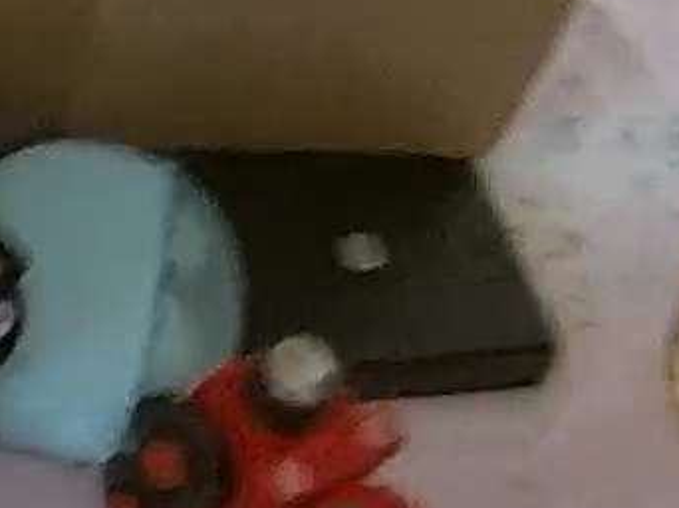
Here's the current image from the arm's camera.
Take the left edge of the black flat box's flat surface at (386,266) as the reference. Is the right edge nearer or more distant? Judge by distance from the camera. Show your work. Normal (right, down, forward): [0.38, -0.59, -0.71]
Result: more distant
